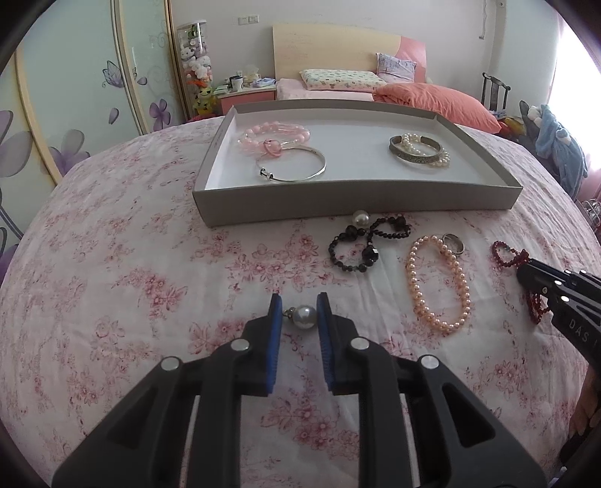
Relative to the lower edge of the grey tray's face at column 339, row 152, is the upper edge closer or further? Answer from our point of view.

further

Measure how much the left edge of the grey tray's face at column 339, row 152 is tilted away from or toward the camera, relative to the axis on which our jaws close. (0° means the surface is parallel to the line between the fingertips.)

1 degree away

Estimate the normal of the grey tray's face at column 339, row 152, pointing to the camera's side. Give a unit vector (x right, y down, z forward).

(0.00, -0.60, -0.80)

